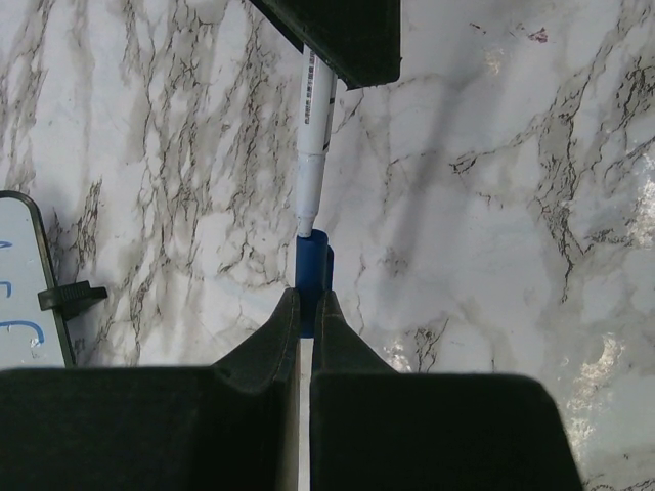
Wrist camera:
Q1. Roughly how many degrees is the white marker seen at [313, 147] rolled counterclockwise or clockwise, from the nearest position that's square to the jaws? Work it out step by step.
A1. Ends: upper [322, 48]; lower [305, 237]
Axis, lower to upper (right, down, forward): (0.10, -0.85, -0.52)
Fingers: (0.00, -0.76, 0.65)
Result: 7 deg clockwise

